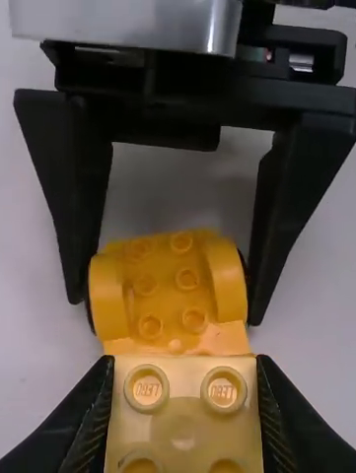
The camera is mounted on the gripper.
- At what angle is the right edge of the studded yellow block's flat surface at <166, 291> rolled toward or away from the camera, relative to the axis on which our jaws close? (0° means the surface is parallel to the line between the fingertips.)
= 1 deg toward the camera
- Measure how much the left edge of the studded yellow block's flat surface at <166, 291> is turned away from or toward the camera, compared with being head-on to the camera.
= 3 deg away from the camera
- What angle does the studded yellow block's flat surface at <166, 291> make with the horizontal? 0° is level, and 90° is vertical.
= 9 deg
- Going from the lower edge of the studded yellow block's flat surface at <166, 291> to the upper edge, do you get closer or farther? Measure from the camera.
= Farther
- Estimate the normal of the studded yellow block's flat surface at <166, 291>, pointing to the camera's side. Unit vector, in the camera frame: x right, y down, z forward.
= [-0.03, -0.38, -0.93]
